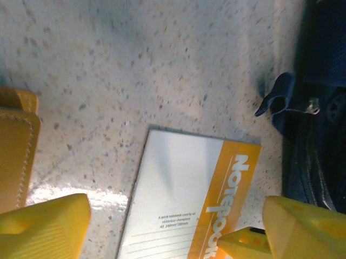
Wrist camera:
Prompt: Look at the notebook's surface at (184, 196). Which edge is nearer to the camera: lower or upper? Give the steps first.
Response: Normal (right, down, forward): [0.51, 0.24, -0.83]
Result: the upper edge

